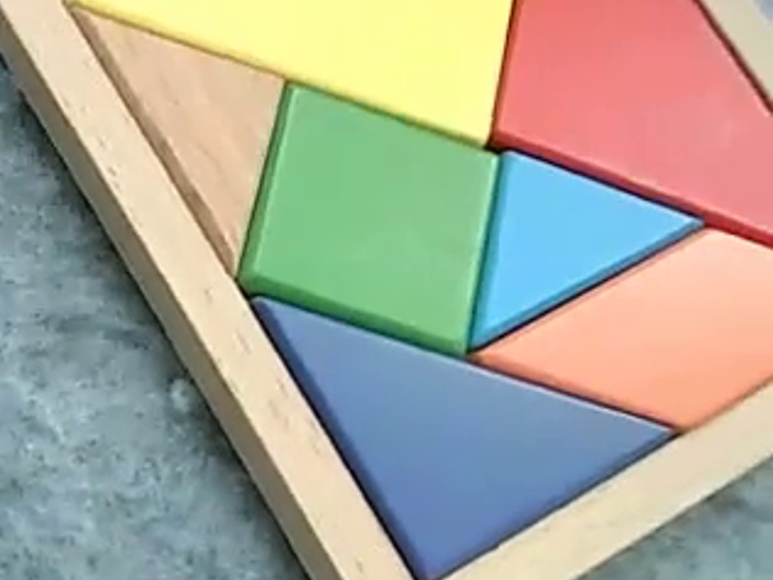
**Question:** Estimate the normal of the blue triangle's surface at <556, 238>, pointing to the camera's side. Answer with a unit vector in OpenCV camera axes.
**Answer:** [0.46, -0.39, -0.80]

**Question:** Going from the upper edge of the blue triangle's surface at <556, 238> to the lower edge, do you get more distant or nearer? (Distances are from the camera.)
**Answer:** nearer

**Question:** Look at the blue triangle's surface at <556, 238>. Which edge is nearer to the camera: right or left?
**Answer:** the left edge

